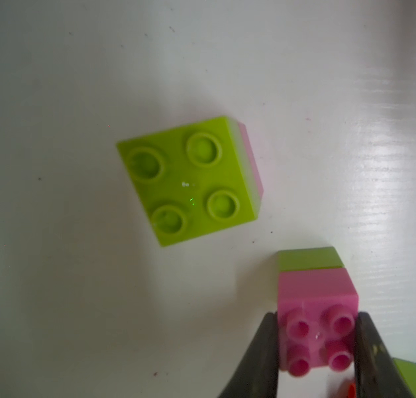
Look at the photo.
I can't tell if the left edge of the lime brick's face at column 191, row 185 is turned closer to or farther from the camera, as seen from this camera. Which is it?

farther from the camera

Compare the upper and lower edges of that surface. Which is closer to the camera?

the upper edge

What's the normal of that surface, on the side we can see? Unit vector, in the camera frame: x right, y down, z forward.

x=-0.25, y=0.26, z=-0.93

